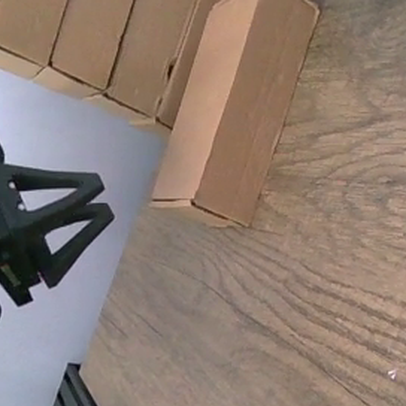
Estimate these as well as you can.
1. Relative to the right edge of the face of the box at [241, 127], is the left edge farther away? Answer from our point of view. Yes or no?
No.
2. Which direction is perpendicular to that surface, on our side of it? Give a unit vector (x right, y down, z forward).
(0.40, 0.00, -0.92)
